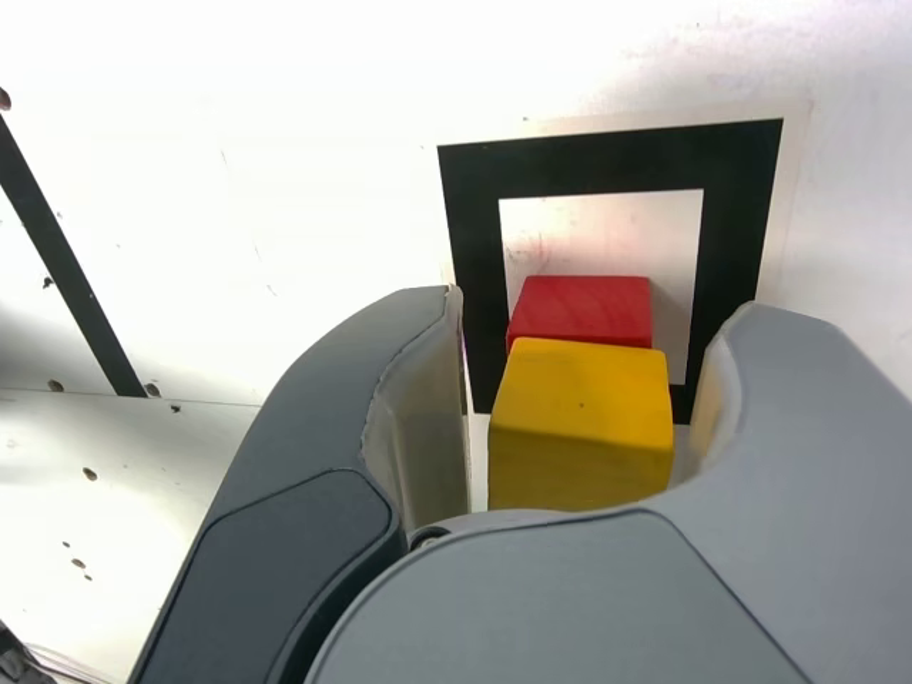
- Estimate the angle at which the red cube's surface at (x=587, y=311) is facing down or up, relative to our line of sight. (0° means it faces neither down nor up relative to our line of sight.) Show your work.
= Normal (right, down, forward): (-0.11, -0.84, -0.54)
Result: 60° up
